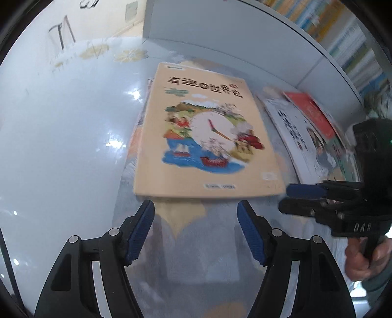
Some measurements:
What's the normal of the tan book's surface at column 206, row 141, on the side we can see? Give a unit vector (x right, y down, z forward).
(0.24, -0.43, -0.87)
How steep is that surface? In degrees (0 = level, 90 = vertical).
1 deg
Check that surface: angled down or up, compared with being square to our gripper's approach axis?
up
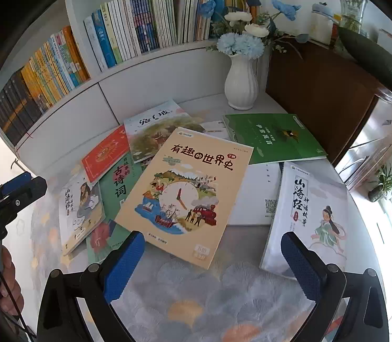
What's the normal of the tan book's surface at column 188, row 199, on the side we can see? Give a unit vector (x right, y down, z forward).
(-0.07, -0.56, -0.83)
